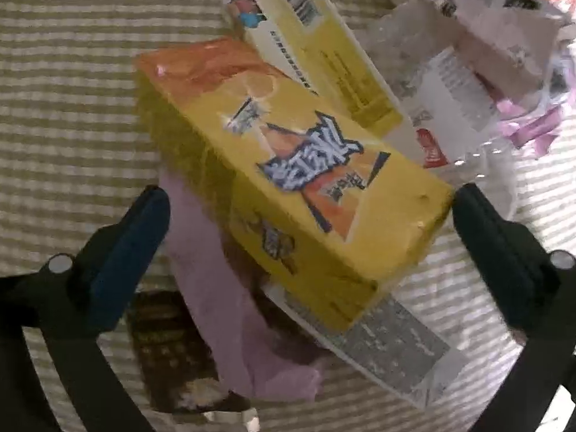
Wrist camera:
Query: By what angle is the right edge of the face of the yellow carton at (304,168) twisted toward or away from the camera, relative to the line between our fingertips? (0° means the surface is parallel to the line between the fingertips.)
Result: 5° away
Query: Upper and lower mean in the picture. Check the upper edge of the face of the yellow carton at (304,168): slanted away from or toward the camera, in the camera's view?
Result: away
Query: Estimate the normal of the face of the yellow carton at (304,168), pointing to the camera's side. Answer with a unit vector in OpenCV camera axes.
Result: x=0.06, y=-0.52, z=-0.85
